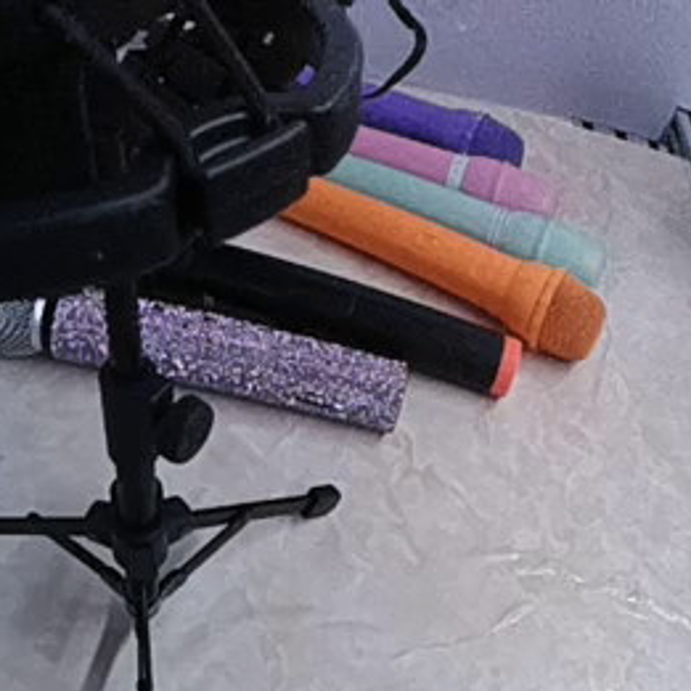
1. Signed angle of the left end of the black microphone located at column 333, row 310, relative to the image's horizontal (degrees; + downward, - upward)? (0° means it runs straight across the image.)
-17
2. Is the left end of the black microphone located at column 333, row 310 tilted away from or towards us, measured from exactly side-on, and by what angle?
3° away
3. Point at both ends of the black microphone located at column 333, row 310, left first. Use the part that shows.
column 146, row 258 and column 517, row 374
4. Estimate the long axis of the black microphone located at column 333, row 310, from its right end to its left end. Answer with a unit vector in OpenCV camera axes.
x=-0.96, y=-0.29, z=0.04
